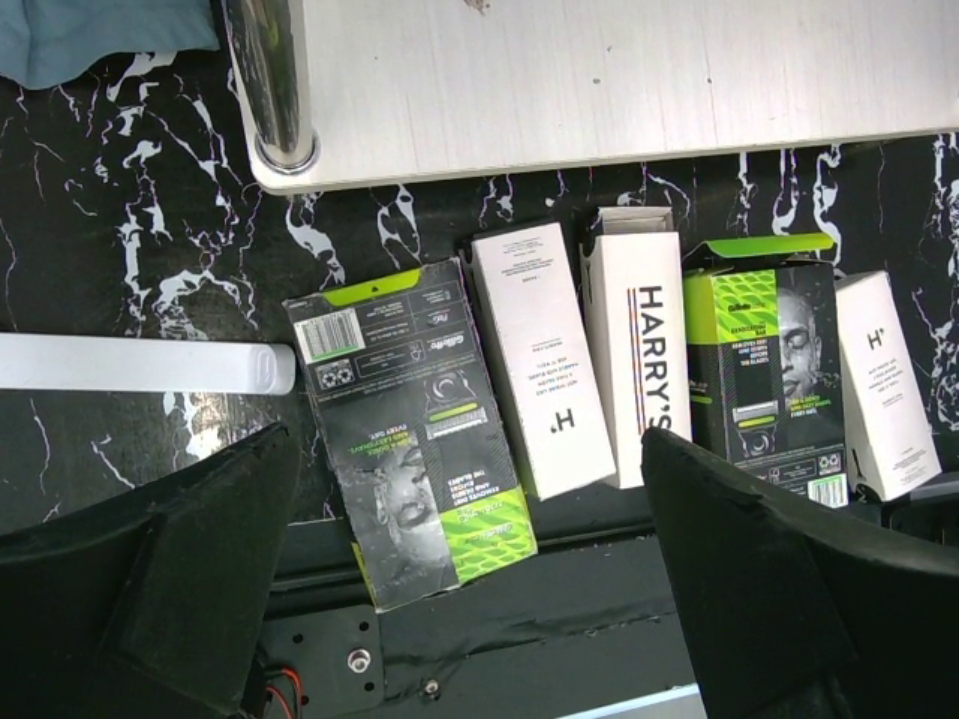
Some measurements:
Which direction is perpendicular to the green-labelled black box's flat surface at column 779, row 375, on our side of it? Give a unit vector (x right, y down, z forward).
(0.25, 0.04, -0.97)
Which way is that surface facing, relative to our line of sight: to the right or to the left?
right
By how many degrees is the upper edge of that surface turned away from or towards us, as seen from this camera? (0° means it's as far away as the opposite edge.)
towards by 5 degrees
